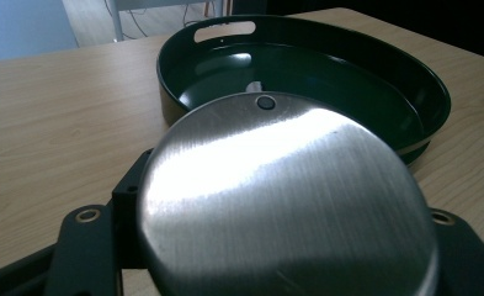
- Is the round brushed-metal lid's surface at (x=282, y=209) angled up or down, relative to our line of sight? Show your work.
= Normal (right, down, forward): (0.01, -0.59, -0.81)
Result: up
